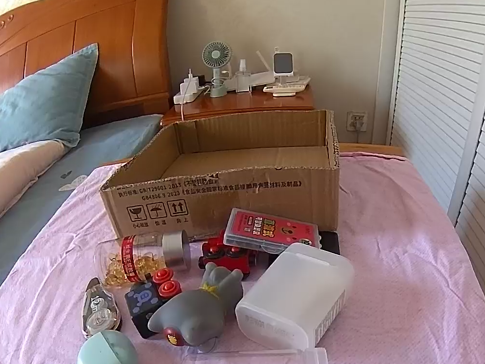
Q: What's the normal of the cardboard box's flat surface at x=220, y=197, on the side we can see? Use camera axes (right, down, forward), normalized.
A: [-0.14, 0.43, -0.89]
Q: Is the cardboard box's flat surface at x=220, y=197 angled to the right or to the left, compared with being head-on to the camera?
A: To the left
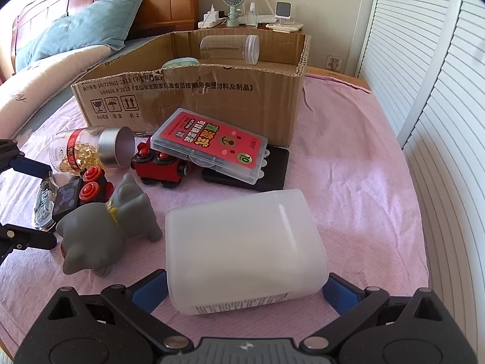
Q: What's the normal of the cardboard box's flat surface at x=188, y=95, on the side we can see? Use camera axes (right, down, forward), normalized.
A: [-0.24, 0.70, -0.67]
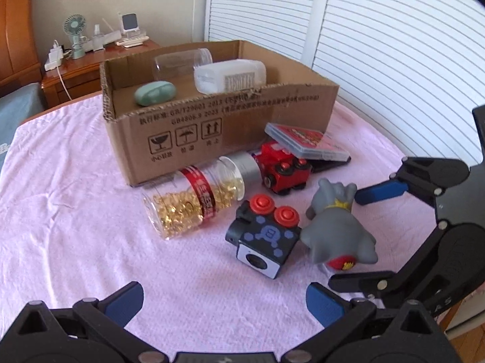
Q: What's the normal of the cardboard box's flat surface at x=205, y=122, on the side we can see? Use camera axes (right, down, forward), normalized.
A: [0.48, 0.64, -0.60]
